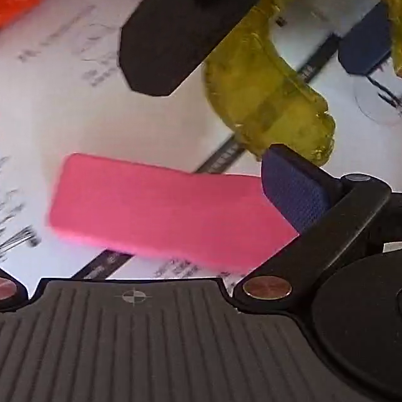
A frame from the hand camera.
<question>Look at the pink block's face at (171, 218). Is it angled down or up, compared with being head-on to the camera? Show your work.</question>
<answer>Normal (right, down, forward): x=0.00, y=-0.24, z=-0.97
Result: up</answer>
